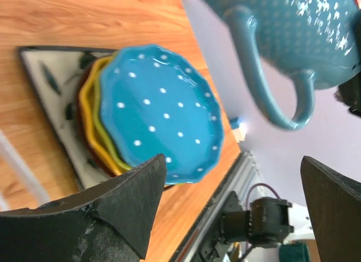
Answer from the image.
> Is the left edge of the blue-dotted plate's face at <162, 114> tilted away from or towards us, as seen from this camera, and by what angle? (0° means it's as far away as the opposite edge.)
towards us by 37°
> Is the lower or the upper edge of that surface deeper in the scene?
the upper edge
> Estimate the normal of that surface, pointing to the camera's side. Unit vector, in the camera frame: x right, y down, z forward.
(0.62, -0.29, -0.73)
